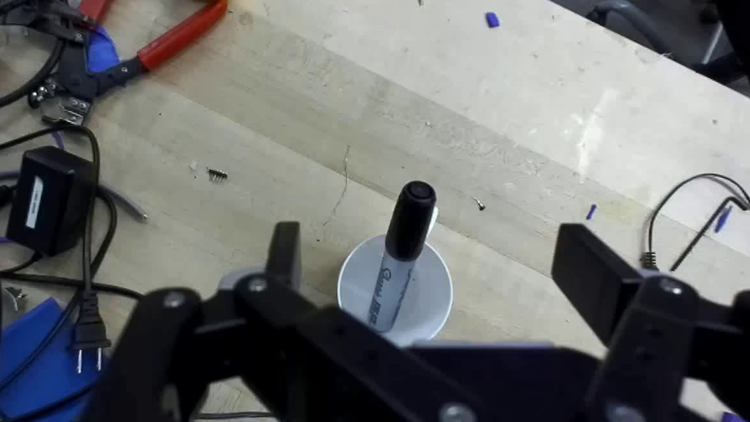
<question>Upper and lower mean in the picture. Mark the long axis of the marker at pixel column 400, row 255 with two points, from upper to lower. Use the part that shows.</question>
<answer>column 422, row 181 and column 378, row 331</answer>
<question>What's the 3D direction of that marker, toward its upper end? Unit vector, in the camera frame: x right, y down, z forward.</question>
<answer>x=0.16, y=-0.72, z=-0.68</answer>
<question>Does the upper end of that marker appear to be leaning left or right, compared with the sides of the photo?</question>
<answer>right</answer>
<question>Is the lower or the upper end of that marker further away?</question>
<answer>lower</answer>
